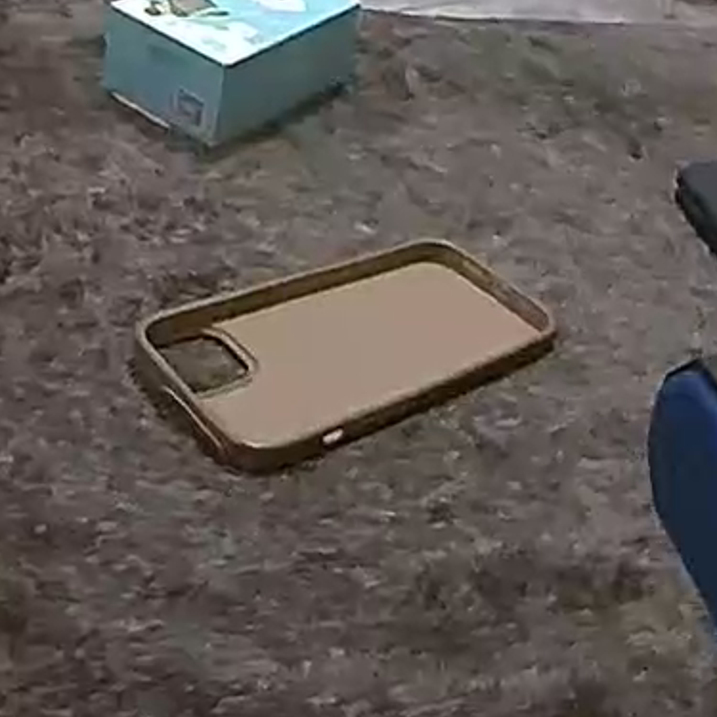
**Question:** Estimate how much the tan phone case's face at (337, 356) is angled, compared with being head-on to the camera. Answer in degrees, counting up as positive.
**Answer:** 55

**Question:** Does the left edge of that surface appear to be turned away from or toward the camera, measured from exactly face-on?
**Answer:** Toward the camera.

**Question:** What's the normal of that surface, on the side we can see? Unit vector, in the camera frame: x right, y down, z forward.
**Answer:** [0.16, -0.81, -0.57]

